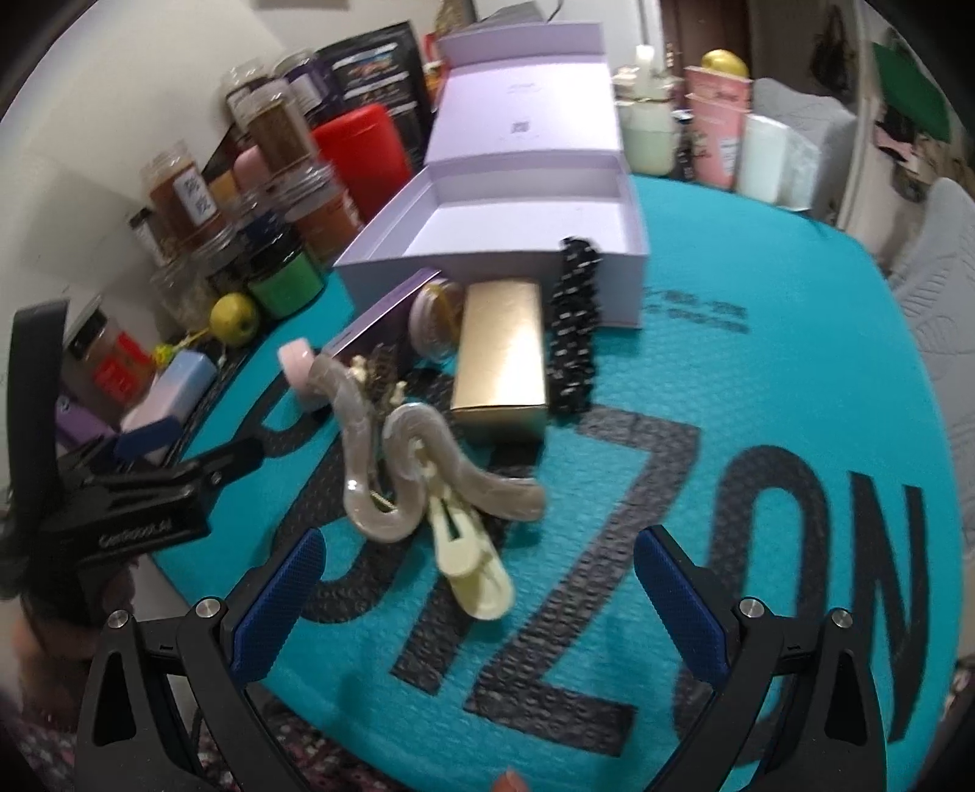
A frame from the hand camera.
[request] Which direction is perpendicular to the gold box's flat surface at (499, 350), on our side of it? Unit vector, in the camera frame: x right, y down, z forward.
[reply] x=-0.16, y=-0.59, z=-0.79
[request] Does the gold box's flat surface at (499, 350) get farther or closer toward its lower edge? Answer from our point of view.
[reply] closer
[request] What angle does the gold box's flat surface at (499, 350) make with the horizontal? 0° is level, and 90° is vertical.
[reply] 1°
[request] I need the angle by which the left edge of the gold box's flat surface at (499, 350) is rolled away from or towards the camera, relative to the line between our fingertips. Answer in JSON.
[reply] {"direction": "away", "degrees": 10}
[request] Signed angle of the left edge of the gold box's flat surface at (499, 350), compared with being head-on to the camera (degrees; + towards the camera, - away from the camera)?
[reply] -11
